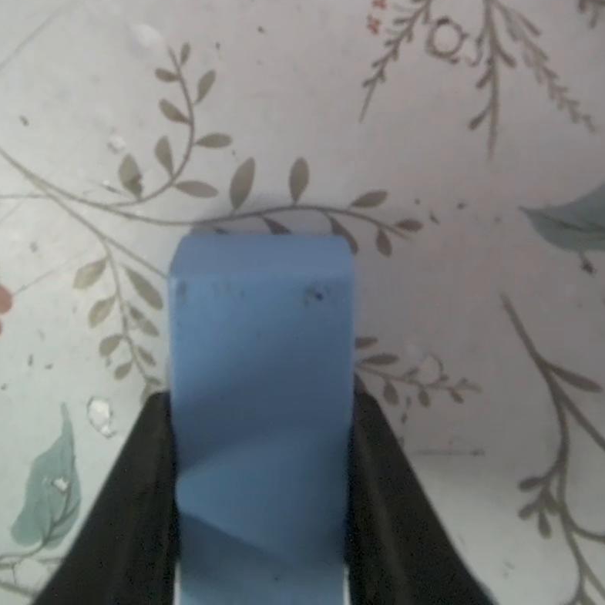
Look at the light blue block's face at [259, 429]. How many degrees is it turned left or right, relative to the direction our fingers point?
0 deg
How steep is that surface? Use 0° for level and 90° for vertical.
5 deg
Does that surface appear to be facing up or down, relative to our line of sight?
Down
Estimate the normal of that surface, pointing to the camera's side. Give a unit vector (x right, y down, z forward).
(0.07, 0.42, -0.90)
